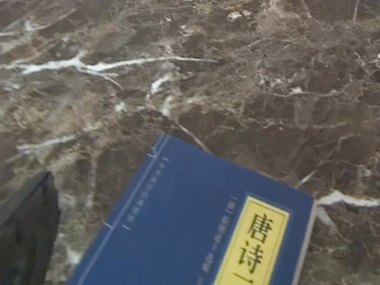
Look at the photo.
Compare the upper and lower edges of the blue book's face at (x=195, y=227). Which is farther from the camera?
the upper edge
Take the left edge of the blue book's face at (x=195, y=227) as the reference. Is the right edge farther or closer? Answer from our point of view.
closer
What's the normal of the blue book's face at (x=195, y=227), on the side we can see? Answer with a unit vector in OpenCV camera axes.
(-0.23, -0.49, -0.84)
